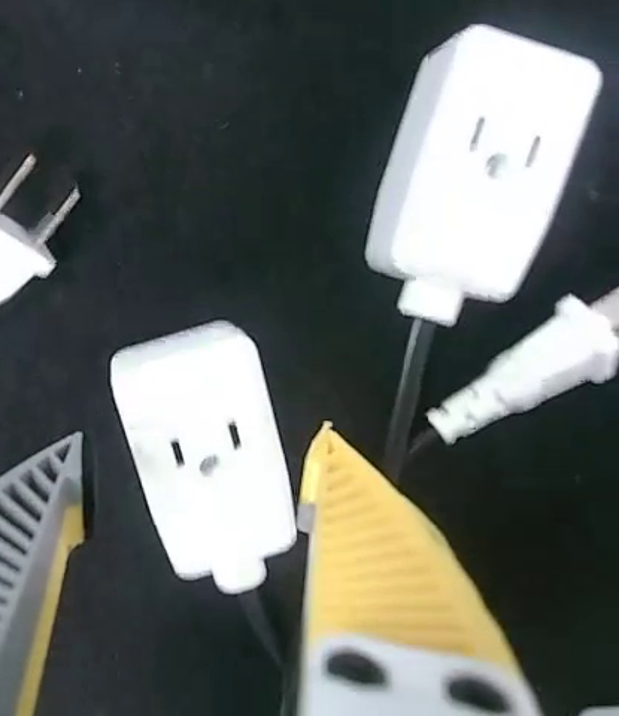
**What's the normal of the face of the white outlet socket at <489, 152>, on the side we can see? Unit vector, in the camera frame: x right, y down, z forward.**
[0.23, 0.12, -0.96]

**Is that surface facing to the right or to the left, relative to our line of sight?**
Right

